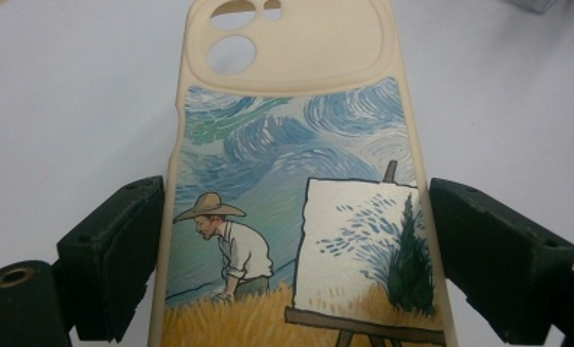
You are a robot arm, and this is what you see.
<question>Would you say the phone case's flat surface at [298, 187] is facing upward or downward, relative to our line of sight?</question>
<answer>up</answer>
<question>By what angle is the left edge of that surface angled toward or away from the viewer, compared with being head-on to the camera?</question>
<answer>5 deg toward</answer>
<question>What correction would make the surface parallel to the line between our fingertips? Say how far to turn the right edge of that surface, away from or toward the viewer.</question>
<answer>turn it 1 deg away from the viewer</answer>
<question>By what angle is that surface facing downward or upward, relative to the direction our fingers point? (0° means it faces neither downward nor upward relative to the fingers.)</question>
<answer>41 deg up</answer>
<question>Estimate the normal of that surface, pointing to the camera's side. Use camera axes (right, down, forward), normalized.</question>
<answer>[0.04, -0.40, -0.92]</answer>
